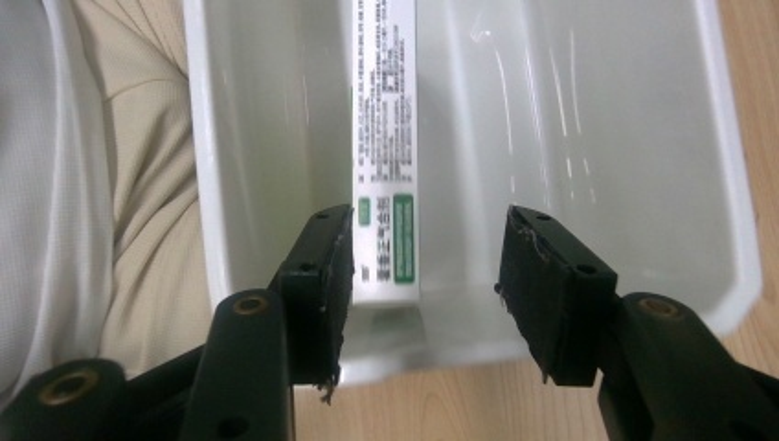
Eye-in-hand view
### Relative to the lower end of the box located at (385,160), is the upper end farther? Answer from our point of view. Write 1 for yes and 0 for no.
1

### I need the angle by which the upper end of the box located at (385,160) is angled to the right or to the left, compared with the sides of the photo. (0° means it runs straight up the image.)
2 degrees left

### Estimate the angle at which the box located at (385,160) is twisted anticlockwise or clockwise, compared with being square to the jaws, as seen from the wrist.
2 degrees anticlockwise

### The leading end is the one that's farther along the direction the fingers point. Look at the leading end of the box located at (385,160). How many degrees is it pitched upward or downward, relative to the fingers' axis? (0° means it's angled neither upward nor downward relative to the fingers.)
68 degrees up

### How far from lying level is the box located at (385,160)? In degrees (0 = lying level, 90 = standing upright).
1 degree

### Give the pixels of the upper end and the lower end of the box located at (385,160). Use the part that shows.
(381,0) and (389,303)

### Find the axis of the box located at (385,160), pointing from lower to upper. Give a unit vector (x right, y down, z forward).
x=-0.03, y=-1.00, z=0.08

